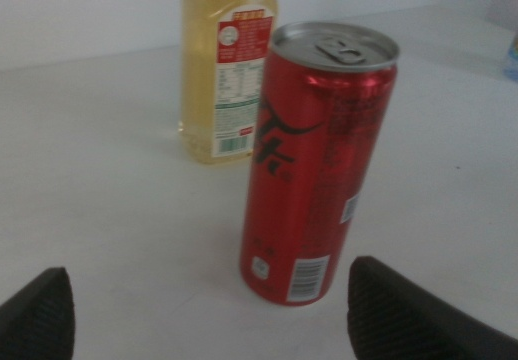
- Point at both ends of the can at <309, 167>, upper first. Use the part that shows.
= <339, 23> and <280, 304>
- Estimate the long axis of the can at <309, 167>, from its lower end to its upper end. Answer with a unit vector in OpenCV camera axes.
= [0.10, -0.78, -0.61]
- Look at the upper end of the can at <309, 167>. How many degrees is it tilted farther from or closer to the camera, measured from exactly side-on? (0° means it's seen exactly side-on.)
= Closer to the camera by 39 deg
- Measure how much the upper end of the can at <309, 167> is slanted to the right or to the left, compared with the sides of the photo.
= To the right by 12 deg
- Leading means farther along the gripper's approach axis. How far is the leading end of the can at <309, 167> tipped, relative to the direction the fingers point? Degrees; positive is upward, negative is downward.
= -73
